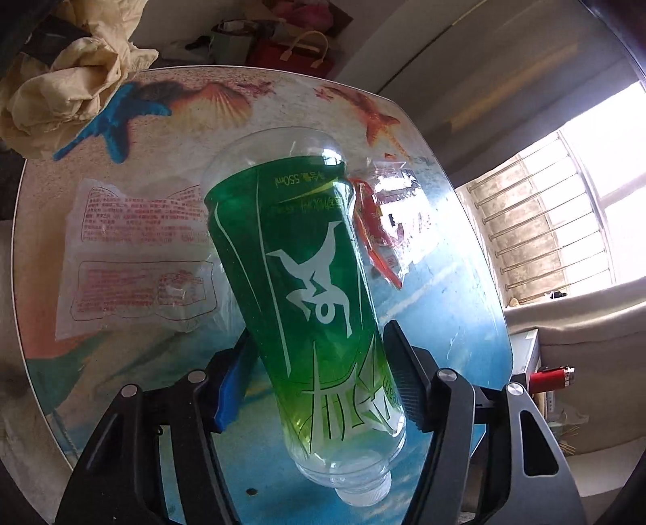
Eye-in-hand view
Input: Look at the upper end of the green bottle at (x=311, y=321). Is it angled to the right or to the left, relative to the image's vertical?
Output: Left
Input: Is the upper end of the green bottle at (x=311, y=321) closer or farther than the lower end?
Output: Closer
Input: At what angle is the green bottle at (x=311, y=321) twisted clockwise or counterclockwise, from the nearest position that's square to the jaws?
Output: CCW by 16 degrees
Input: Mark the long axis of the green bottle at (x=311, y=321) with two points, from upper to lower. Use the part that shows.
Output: (x=260, y=131) and (x=371, y=504)
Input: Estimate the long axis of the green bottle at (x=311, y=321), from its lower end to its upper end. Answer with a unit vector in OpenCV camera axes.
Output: x=-0.26, y=-0.96, z=-0.08
